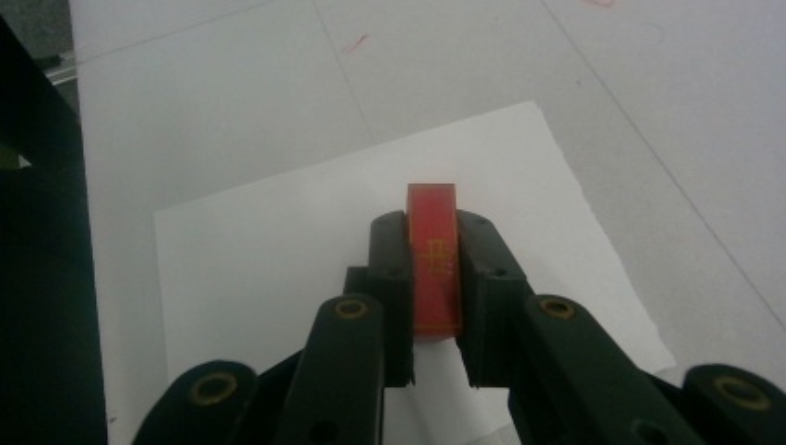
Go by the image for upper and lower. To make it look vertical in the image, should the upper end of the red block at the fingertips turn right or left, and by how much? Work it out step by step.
Ends: upper (428, 183); lower (441, 340)
Result: Turn it right by 4°.
